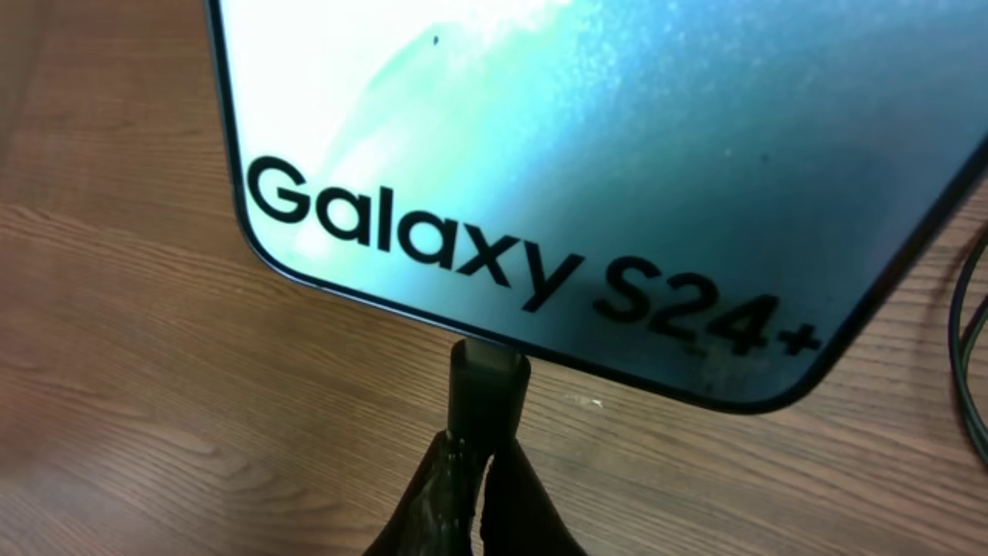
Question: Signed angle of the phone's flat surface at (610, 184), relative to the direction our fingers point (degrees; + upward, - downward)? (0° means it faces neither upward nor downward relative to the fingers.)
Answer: -6

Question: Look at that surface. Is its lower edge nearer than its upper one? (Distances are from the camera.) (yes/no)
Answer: No

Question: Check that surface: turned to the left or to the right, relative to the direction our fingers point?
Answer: Left

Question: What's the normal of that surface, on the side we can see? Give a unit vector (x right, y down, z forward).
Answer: x=-0.24, y=0.49, z=-0.84

